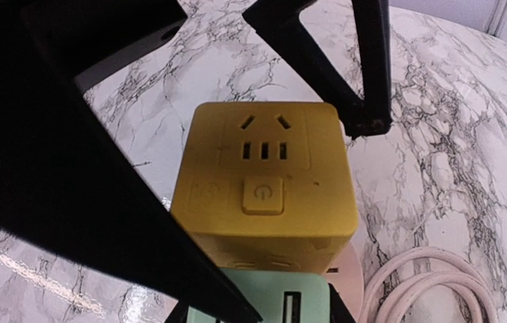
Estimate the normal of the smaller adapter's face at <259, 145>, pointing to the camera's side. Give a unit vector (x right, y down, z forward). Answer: (-0.04, -0.60, -0.80)
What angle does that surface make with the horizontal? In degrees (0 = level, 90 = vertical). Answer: 0°
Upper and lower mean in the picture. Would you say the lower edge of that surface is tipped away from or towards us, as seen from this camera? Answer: towards
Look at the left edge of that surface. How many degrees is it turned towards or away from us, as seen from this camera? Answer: 2° away
